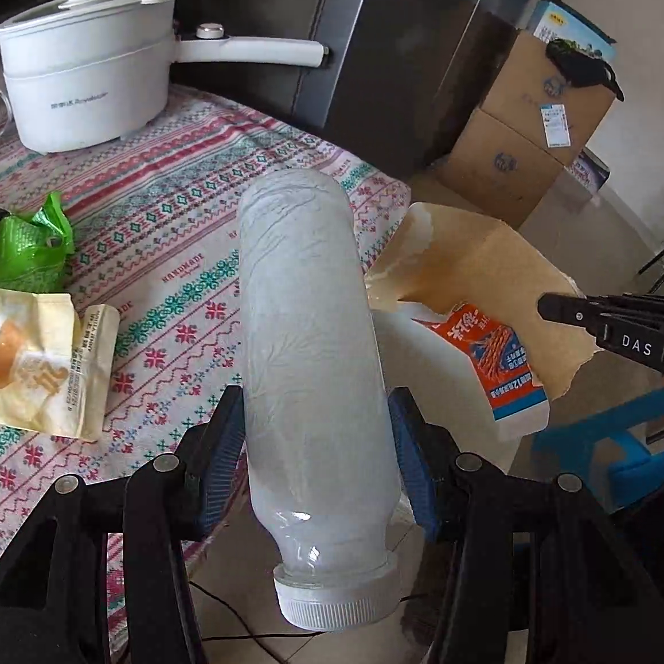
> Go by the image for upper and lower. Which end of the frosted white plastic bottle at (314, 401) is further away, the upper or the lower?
Upper
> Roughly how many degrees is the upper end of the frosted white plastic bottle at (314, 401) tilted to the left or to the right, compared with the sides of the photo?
Left by 8 degrees
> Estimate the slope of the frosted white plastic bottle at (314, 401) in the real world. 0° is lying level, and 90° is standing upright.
6 degrees
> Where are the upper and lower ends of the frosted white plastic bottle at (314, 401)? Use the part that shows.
(284, 169) and (349, 627)
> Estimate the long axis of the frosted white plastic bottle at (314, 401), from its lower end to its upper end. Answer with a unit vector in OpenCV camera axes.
x=-0.15, y=-0.91, z=0.37
